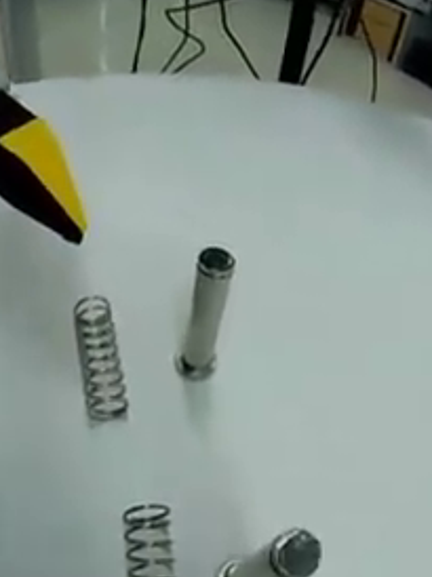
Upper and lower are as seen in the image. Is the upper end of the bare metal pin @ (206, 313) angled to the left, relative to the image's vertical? Nope
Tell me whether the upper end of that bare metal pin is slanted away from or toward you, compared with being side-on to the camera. Toward
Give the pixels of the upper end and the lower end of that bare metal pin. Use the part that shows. (219, 247) and (193, 379)
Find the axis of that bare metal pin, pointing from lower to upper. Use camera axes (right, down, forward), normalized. [0.15, -0.70, -0.70]
